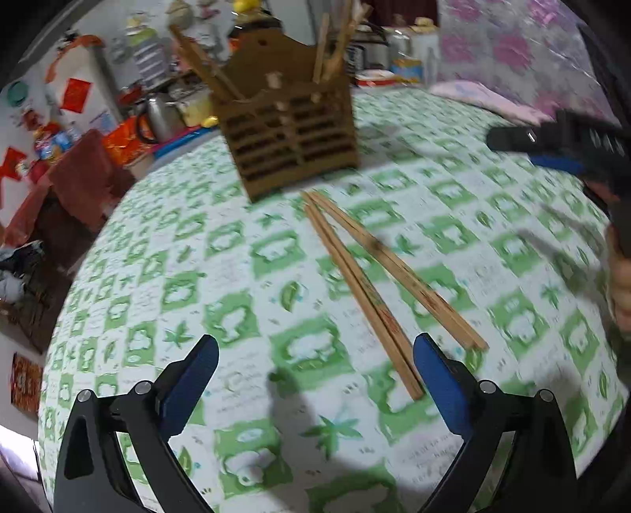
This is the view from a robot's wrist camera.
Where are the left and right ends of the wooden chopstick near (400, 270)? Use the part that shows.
(311, 193) and (482, 354)
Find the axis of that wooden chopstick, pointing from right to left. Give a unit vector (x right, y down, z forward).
[-0.49, -0.58, 0.66]
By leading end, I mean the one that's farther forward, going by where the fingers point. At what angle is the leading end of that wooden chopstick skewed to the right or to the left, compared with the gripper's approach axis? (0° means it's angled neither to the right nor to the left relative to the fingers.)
To the left by 32 deg
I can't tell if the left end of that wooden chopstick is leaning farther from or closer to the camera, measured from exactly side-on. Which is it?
Farther from the camera
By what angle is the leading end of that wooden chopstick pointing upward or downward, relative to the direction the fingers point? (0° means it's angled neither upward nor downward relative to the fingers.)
Upward by 29 deg
